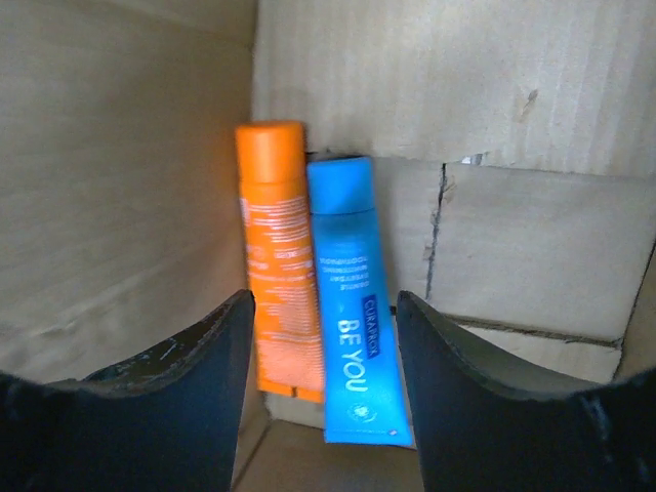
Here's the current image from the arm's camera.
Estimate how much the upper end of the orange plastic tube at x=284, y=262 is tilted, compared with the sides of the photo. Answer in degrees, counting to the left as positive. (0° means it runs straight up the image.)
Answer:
4
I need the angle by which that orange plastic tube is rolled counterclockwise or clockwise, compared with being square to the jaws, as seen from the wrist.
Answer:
1 degree counterclockwise
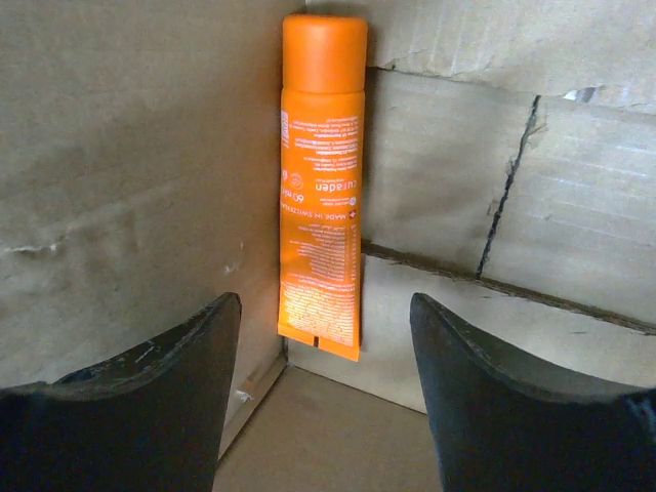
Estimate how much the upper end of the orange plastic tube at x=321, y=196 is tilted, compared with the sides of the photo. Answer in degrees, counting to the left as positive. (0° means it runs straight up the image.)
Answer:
-1
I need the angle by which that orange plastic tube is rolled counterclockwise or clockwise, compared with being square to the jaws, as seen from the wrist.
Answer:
3 degrees clockwise
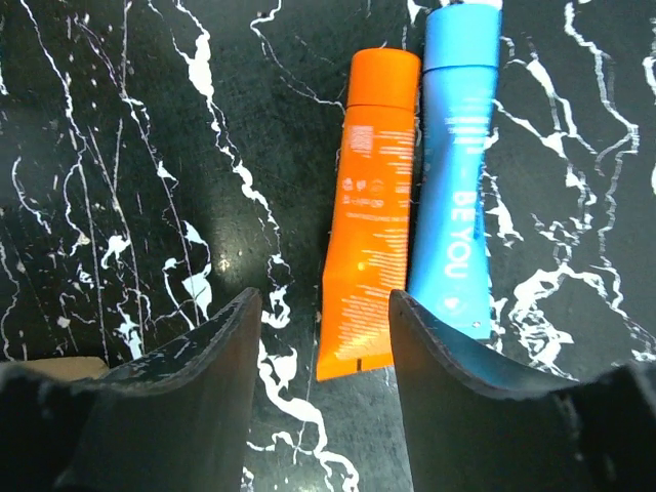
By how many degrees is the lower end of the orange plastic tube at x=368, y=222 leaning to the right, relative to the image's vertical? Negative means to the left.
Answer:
-7
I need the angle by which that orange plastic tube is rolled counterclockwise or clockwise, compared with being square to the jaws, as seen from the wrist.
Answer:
7 degrees clockwise
